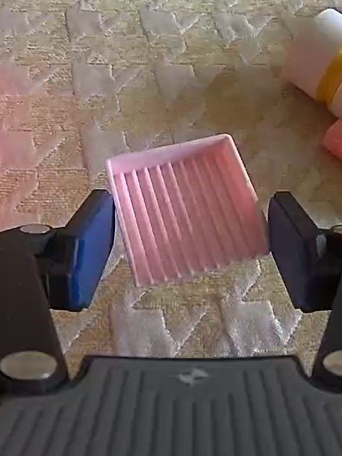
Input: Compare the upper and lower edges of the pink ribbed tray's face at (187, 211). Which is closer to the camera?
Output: Lower.
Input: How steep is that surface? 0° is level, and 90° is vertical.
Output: 13°.
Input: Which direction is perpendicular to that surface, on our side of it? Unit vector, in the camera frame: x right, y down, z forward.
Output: x=-0.11, y=-0.38, z=-0.92
